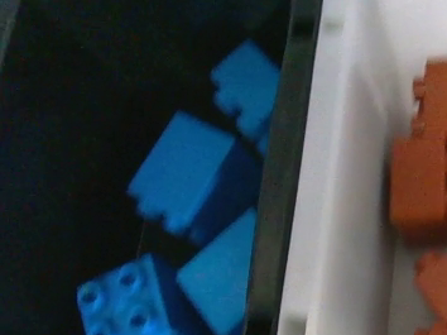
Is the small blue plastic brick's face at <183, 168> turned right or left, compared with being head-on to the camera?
Left
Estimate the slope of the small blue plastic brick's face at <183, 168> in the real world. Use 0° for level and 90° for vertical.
2°
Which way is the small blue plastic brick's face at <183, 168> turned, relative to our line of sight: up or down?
Up
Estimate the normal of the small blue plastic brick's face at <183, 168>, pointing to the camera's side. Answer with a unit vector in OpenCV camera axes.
x=-0.45, y=-0.43, z=-0.78
